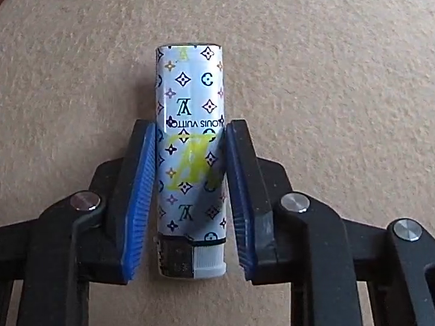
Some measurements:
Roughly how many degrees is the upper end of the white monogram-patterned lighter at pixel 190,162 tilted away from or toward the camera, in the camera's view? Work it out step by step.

Ends: upper 188,43; lower 191,279
Axis, lower to upper (right, down, forward): (-0.02, -1.00, -0.09)
Result: Toward by 5°

